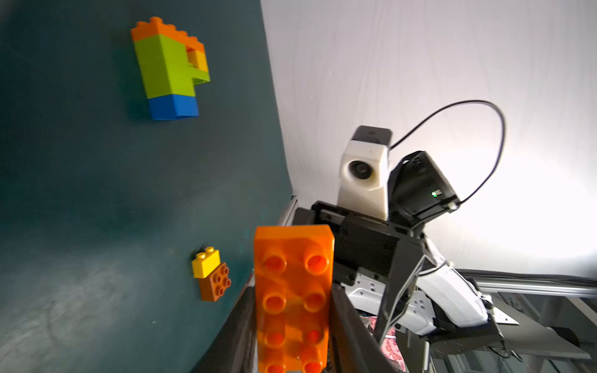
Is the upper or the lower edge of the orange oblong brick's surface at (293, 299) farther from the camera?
lower
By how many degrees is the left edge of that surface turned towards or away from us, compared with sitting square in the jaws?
towards by 4 deg
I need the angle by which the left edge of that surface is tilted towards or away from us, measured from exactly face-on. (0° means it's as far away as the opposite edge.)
towards by 4 deg
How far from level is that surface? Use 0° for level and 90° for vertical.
72 deg
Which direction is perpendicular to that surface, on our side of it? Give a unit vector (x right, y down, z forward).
x=0.08, y=0.17, z=-0.98
